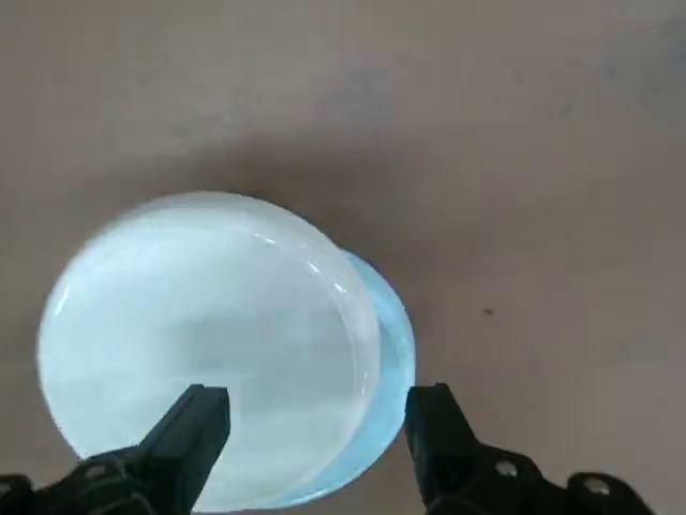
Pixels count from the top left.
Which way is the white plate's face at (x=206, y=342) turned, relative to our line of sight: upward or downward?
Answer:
Down
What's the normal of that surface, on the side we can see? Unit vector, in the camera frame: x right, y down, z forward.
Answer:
[0.15, 0.28, -0.95]
